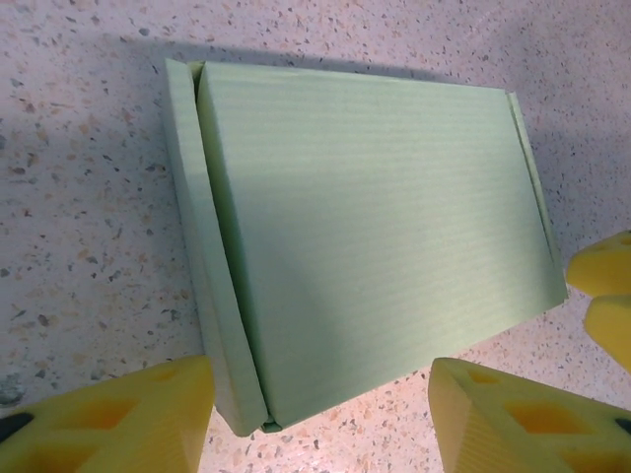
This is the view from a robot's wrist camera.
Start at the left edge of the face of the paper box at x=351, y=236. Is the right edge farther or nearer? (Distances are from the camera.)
Farther

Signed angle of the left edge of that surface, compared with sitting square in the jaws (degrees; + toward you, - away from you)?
29

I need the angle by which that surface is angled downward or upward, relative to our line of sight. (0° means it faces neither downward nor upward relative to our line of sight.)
Upward by 12 degrees

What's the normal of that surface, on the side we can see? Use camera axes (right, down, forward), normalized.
x=0.47, y=-0.17, z=-0.86

